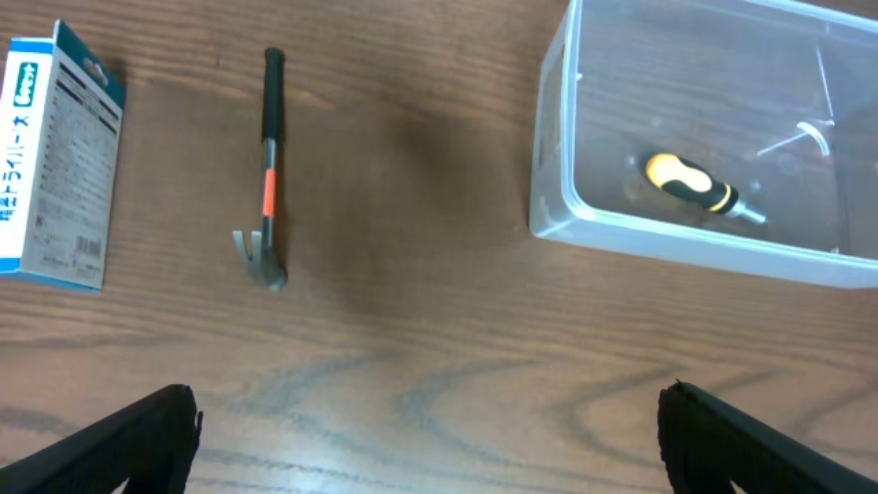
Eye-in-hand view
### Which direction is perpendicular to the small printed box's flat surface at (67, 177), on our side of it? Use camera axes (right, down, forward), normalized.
[0.99, 0.00, 0.16]

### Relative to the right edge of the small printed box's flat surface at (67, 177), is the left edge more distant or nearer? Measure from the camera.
Nearer.

